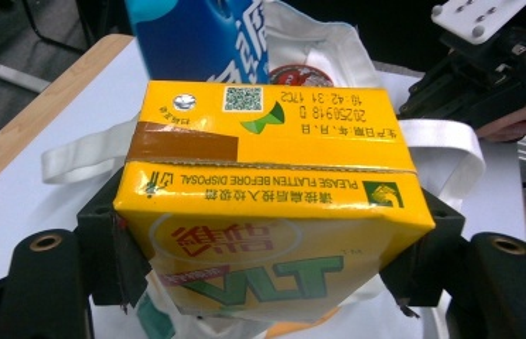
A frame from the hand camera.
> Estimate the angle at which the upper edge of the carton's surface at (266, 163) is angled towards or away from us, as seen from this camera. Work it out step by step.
Normal (right, down, forward): [0.10, -0.53, -0.84]
Result: away by 33°
